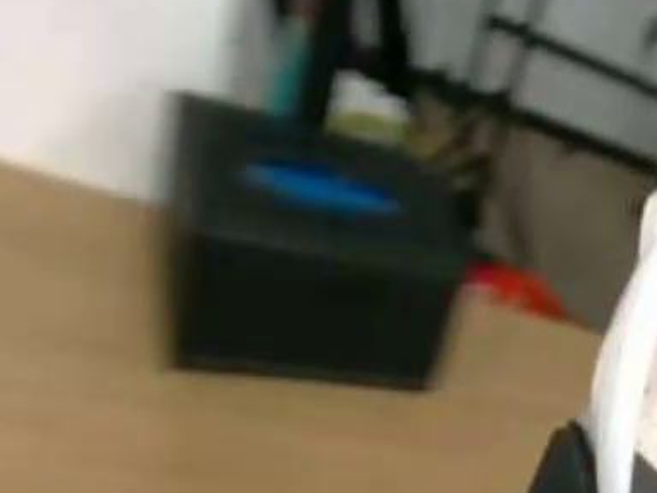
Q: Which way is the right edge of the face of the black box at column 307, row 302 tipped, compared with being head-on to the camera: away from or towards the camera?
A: away
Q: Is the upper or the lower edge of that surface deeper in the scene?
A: lower
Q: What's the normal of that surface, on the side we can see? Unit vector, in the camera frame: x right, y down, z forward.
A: [0.19, 0.56, -0.81]
